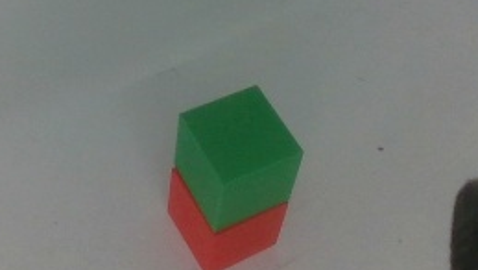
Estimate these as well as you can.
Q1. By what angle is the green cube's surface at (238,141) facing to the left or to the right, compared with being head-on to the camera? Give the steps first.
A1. Normal (right, down, forward): x=0.07, y=-0.59, z=-0.80
Result: 5° to the right

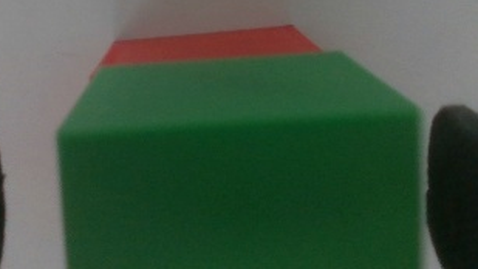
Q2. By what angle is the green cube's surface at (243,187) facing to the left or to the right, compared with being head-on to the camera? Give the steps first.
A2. Normal (right, down, forward): x=0.08, y=0.13, z=-0.99
Result: 5° to the right

